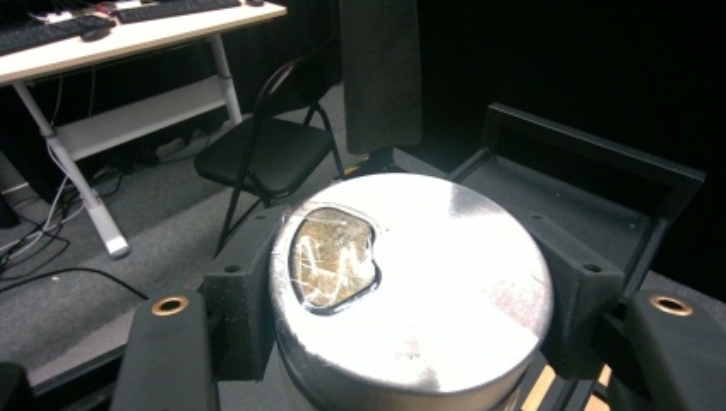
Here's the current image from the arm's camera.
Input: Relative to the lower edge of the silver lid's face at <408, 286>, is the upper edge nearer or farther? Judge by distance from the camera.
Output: Farther
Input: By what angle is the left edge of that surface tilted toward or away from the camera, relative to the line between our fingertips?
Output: 1° toward the camera
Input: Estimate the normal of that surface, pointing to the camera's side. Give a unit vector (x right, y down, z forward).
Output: [0.01, -0.70, -0.71]
